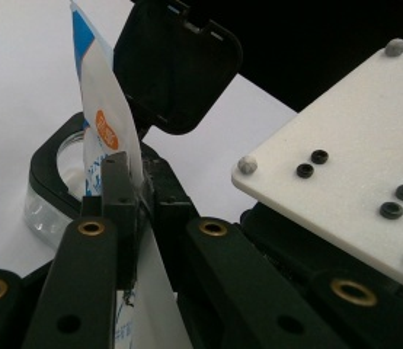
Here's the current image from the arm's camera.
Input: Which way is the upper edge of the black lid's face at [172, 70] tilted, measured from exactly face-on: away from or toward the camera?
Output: toward
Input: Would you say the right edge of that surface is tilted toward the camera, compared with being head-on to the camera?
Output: yes
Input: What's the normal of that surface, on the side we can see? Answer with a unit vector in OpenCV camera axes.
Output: [-0.24, 0.50, -0.83]
